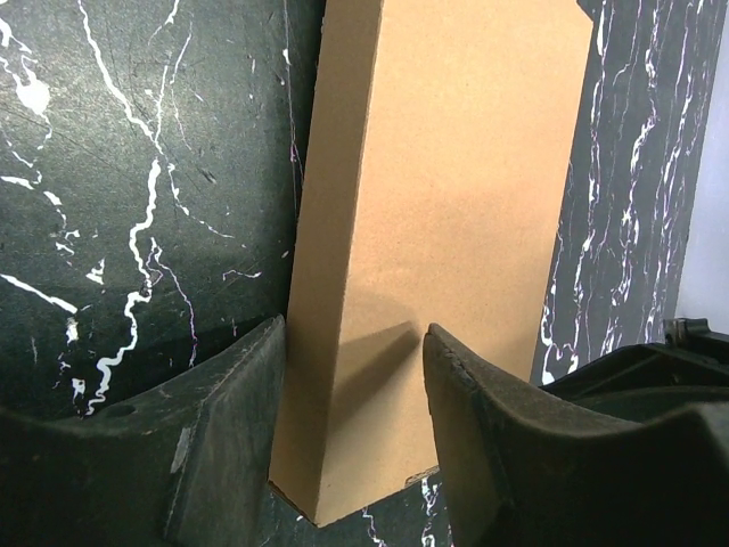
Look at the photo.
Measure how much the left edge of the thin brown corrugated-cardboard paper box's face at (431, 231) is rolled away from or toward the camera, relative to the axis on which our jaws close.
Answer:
41° toward.
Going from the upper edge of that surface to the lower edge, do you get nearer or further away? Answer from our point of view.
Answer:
Further away.
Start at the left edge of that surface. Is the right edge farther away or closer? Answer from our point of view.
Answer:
Farther away.
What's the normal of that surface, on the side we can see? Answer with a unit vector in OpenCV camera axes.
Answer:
x=0.66, y=0.20, z=-0.72
